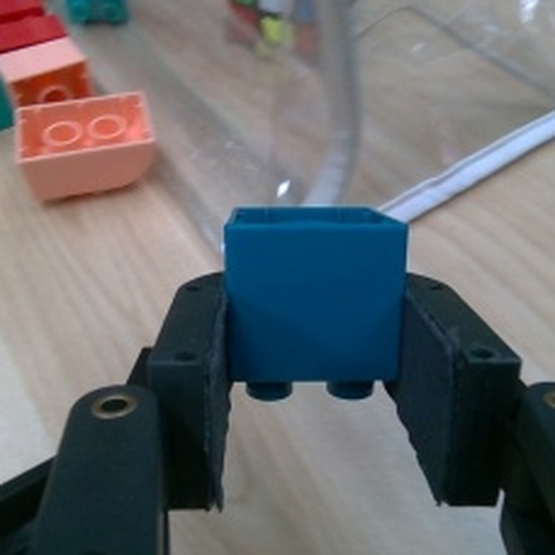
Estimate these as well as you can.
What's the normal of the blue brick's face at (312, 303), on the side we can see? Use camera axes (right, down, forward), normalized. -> (0.02, 0.21, -0.98)
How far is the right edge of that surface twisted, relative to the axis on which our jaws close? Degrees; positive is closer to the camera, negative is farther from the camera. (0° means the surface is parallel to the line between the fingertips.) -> 0
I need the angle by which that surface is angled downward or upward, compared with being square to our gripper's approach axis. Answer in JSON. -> {"direction": "up", "degrees": 6}
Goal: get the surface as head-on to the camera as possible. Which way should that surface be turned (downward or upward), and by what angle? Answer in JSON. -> {"turn": "up", "degrees": 15}
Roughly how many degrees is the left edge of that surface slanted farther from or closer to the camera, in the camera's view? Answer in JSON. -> {"direction": "closer", "degrees": 5}
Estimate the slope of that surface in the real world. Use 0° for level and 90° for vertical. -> 49 degrees
